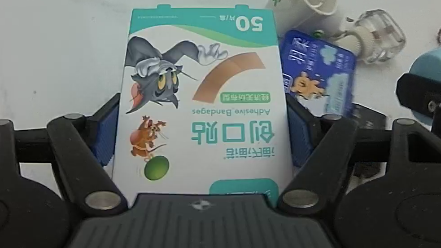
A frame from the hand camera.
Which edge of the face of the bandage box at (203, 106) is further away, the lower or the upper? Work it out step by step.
Normal (right, down, forward): (0.06, -0.33, -0.94)
Result: The upper edge
